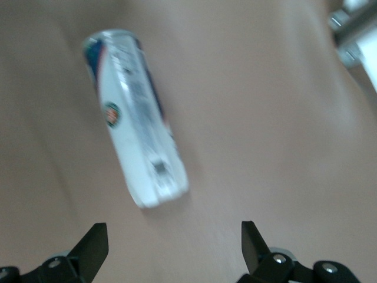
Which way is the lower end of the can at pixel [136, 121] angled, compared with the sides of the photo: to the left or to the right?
Right.
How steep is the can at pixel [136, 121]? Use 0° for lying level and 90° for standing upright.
4 degrees.
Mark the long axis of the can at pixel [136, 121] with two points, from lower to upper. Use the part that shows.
[165, 202] and [103, 30]
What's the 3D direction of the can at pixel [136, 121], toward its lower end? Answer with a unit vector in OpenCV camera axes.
x=0.34, y=0.94, z=0.01
